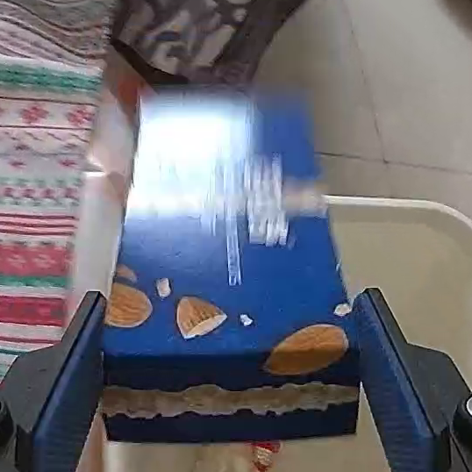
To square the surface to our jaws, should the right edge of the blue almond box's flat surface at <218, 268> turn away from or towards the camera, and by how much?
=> Turn it 1 degree away from the camera.
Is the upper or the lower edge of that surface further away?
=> The upper edge.
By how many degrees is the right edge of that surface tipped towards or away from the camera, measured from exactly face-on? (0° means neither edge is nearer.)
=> 2 degrees towards the camera.
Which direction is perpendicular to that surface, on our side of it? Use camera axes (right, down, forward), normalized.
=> [0.00, -0.69, -0.73]
